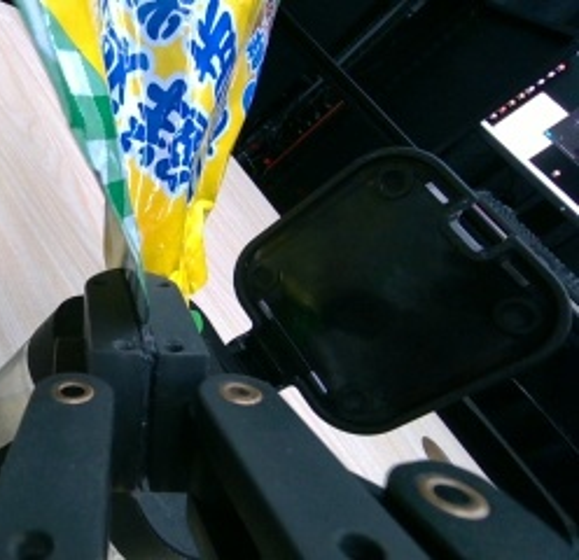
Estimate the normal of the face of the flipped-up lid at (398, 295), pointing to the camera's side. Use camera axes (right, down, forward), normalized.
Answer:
(-0.28, 0.00, -0.96)
